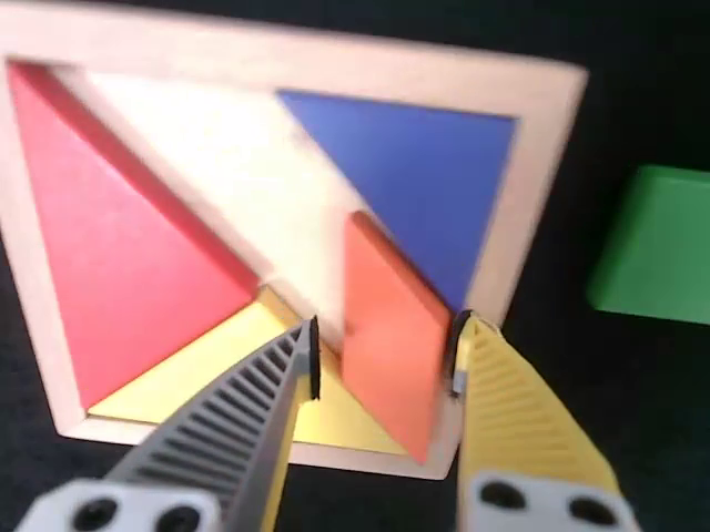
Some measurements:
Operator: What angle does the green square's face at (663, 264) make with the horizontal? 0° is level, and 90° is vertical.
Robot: 2 degrees.
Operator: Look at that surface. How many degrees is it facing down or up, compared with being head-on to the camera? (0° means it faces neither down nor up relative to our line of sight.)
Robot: Down by 35 degrees.
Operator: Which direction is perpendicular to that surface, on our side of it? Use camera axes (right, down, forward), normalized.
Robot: (-0.05, 0.53, -0.85)
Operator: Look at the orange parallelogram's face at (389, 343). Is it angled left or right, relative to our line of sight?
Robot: Left.
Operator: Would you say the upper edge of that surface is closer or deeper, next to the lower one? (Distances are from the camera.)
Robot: Closer.
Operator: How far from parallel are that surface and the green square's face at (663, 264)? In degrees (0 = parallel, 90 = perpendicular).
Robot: 15 degrees.
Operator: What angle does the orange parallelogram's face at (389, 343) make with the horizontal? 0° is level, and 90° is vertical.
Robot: 16 degrees.
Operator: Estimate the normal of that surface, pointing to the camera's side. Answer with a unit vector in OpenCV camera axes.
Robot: (-0.31, 0.50, -0.81)
